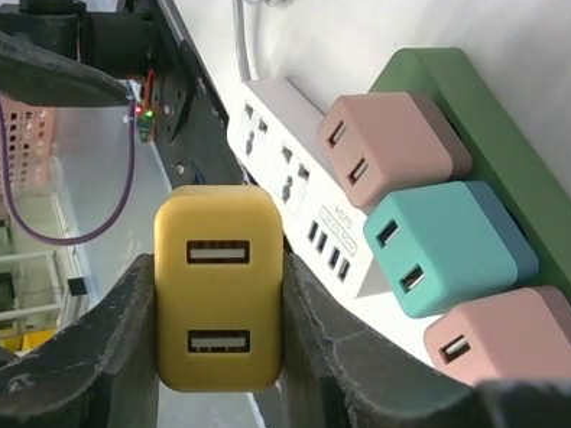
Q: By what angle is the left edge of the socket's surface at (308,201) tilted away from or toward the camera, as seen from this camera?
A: away from the camera by 56 deg
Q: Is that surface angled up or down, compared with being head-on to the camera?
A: down
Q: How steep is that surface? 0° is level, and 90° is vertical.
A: 1 deg
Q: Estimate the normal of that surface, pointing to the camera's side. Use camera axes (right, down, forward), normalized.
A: x=-0.84, y=0.11, z=-0.52
